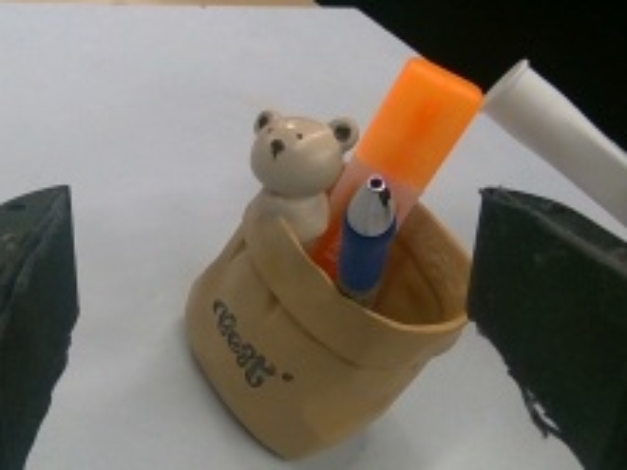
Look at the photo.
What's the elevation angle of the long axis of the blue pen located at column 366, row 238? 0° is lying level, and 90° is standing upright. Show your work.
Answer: Ends: lower column 353, row 301; upper column 379, row 176
Axis, upper to lower (right, down, forward): (-0.02, 0.43, 0.90)
Up: (0.40, -0.71, -0.58)
Result: 57 degrees
